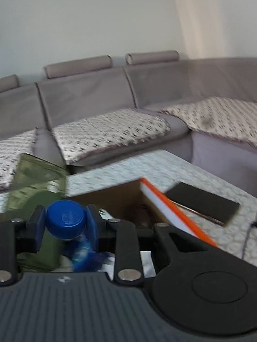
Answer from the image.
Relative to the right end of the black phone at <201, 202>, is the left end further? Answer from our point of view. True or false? True
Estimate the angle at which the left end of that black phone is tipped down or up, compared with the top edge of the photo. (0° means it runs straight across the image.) Up by 23 degrees
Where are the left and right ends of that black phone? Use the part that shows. <167, 187> and <235, 217>
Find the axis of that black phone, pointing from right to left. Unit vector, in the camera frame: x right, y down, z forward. [-0.64, -0.26, 0.72]
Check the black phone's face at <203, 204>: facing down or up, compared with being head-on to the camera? Up
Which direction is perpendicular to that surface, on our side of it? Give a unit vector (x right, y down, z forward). [-0.12, -0.89, -0.43]
